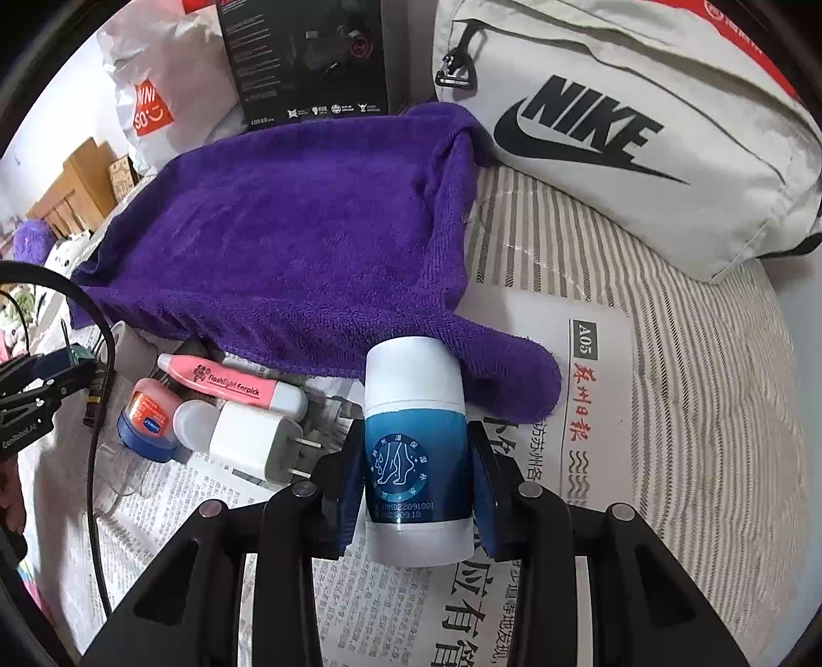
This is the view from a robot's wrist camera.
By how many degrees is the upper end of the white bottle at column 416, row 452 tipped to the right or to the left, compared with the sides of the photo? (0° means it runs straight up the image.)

2 degrees to the left

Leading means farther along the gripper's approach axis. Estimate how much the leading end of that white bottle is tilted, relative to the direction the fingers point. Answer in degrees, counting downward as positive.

-45

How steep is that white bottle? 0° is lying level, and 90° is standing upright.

2 degrees

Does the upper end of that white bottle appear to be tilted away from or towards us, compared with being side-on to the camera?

away from us

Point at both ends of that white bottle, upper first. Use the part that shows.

column 413, row 337 and column 419, row 567

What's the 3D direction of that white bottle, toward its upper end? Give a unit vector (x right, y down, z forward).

(-0.02, -0.84, 0.54)

